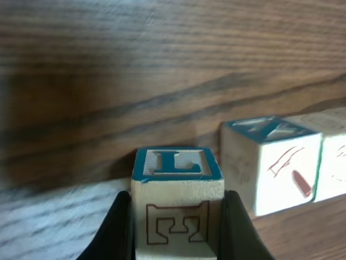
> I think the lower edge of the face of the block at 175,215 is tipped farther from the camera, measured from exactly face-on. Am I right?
yes
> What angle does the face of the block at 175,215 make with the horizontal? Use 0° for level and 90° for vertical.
17°
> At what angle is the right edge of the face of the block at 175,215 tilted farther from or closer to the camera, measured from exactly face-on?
5° farther
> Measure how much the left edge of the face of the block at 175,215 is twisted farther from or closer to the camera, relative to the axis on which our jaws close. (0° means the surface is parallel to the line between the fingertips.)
4° closer
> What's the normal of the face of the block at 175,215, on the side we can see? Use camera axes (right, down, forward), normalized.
x=0.07, y=0.22, z=-0.97
